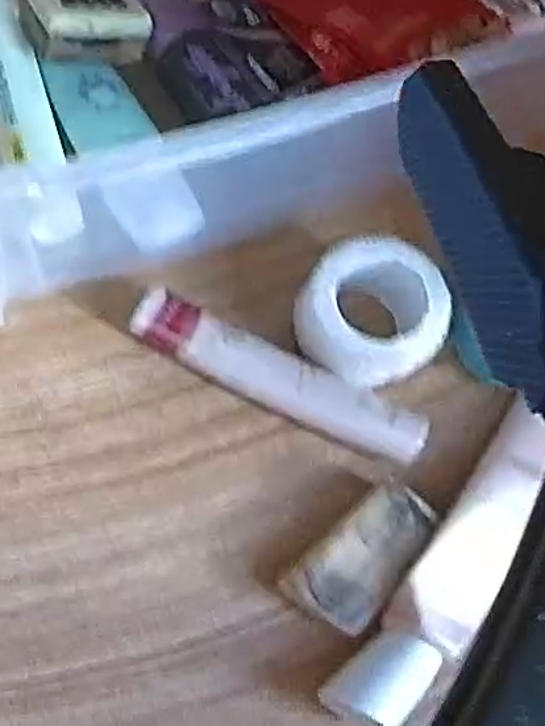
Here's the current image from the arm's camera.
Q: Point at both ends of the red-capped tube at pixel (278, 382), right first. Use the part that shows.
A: (424, 450) and (136, 304)
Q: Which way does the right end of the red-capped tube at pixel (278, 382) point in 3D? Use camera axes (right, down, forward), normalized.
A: [0.87, 0.49, 0.06]
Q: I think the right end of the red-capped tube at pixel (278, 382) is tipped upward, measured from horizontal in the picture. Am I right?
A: No
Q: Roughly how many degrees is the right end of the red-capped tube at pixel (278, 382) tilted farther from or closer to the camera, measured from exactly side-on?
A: 5 degrees farther
